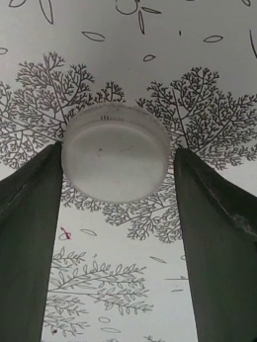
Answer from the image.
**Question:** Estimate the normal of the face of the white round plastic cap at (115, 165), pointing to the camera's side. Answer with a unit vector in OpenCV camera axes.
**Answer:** [-0.06, 0.59, -0.81]

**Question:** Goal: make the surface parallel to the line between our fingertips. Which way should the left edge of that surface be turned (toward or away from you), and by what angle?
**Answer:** turn it toward me by 4 deg

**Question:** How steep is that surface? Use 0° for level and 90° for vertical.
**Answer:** 6 deg

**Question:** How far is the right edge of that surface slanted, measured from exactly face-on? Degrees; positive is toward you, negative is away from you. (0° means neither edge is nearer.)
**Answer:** 6

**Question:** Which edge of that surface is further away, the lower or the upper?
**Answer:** lower

